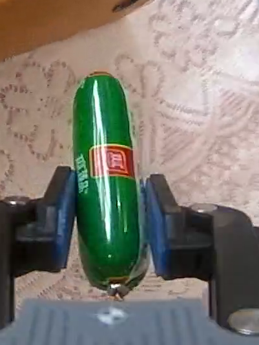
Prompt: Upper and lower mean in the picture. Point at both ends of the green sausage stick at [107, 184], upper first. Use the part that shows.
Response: [96, 72] and [119, 295]

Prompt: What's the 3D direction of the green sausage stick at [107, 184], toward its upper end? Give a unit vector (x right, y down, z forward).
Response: (-0.12, -0.91, 0.39)

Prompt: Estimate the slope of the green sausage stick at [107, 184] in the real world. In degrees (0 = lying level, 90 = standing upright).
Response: 16 degrees

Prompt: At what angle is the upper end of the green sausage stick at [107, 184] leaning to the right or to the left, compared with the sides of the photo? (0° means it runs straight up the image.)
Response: left by 6 degrees

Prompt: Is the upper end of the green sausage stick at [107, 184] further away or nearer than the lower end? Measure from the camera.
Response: further away

